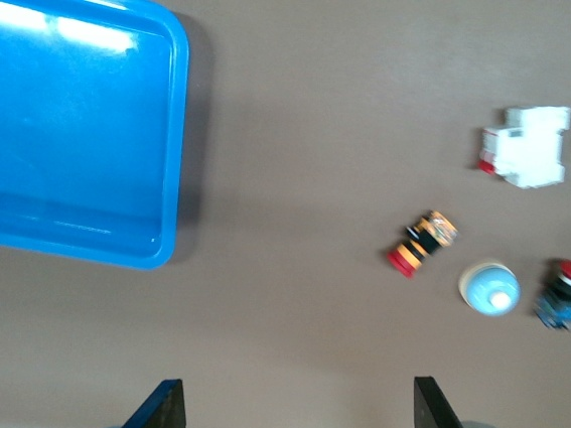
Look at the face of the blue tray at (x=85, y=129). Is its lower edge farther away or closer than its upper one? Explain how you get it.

Normal (right, down, forward): (-0.09, 0.30, -0.95)
Result: Farther away.

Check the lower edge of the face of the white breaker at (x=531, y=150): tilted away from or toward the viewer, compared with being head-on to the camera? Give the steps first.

Normal (right, down, forward): (-0.09, 0.30, -0.95)
Result: Away from the viewer.

